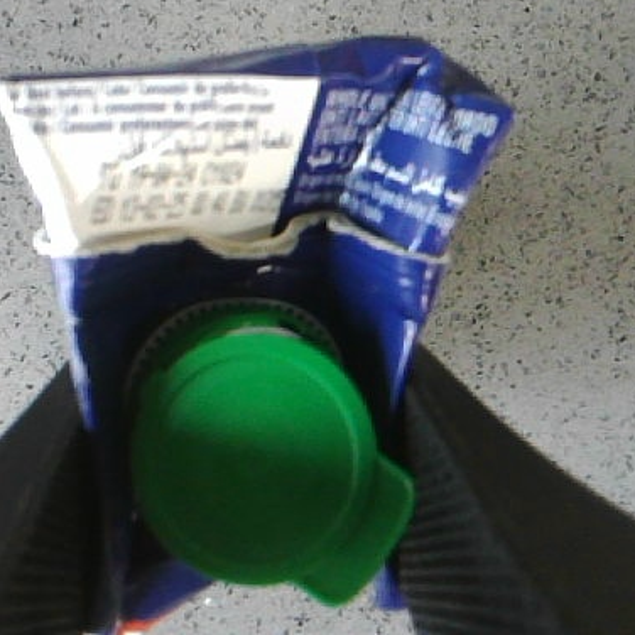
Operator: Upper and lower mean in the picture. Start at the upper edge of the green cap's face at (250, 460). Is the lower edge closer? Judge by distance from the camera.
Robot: No
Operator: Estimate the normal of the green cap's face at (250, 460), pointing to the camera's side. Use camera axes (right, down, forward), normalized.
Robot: x=0.11, y=0.18, z=-0.98
